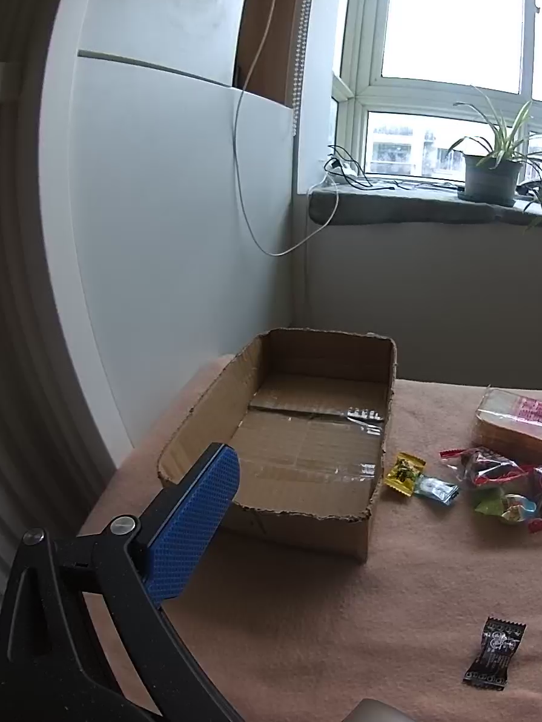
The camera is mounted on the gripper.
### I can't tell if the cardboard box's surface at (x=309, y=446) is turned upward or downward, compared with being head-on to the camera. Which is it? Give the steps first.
Normal (right, down, forward): (-0.08, -0.86, -0.50)
Result: upward

